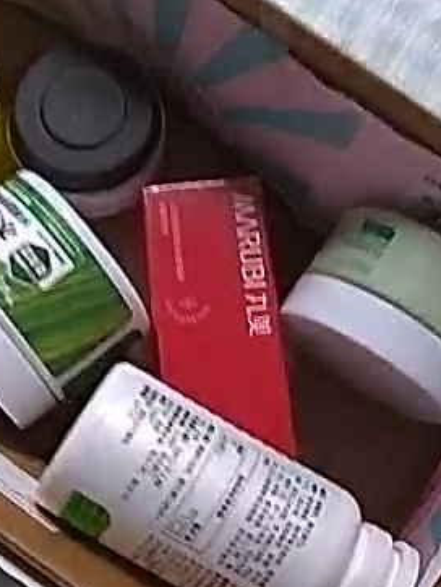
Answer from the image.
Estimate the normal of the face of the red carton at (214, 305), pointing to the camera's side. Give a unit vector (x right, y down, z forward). [0.01, -0.25, -0.97]
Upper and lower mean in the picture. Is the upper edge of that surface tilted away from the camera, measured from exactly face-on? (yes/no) yes
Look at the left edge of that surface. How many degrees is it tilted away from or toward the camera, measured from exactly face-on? 0°
